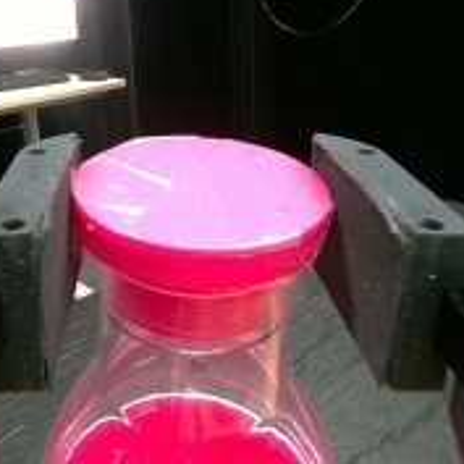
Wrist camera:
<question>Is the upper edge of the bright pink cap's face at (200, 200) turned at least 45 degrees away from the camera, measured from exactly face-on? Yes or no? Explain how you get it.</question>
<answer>Normal (right, down, forward): [0.07, -0.87, -0.48]
Result: yes</answer>
